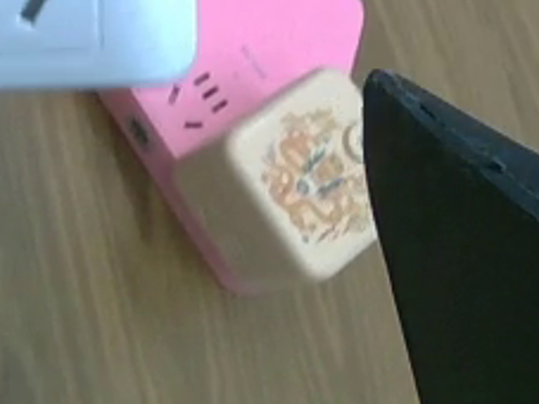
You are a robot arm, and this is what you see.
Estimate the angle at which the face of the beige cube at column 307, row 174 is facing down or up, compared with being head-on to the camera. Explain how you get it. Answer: Normal (right, down, forward): x=0.41, y=-0.16, z=-0.90
Result: up by 12 degrees
